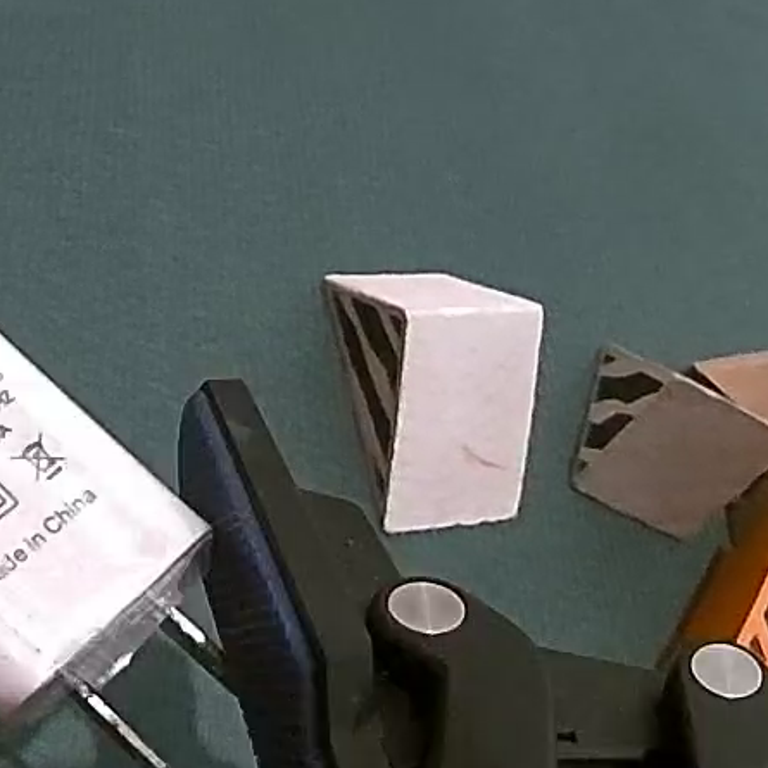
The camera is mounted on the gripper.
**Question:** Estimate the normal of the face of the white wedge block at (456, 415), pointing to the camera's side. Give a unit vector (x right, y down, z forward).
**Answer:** x=0.42, y=0.24, z=-0.88

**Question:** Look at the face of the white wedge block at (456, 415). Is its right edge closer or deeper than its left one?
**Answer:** Deeper

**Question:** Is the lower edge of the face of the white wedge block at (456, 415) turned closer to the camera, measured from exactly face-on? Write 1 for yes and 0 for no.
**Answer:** 0

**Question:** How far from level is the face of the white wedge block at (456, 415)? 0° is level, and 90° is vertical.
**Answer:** 46 deg

